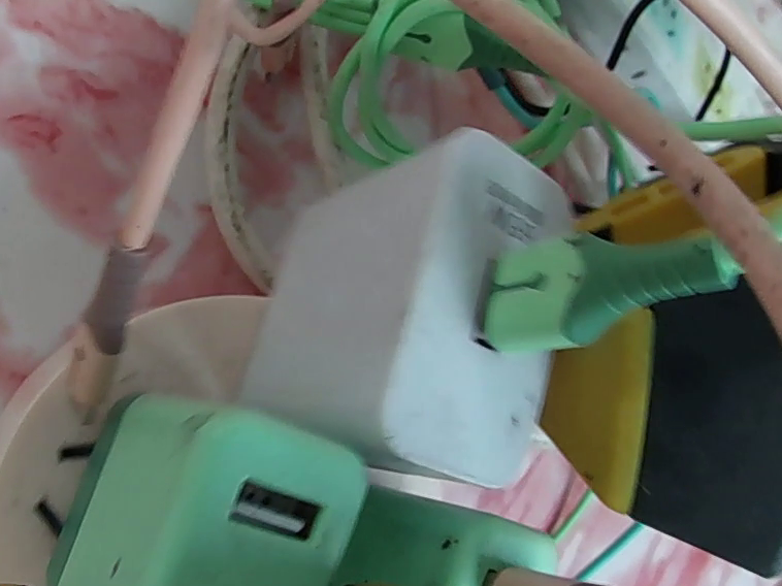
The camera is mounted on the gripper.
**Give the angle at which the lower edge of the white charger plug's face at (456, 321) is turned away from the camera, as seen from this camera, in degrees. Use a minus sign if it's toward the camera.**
-3

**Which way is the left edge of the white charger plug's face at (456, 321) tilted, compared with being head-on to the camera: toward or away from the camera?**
toward the camera

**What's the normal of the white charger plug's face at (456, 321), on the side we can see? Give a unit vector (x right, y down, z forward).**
x=0.61, y=-0.08, z=-0.79

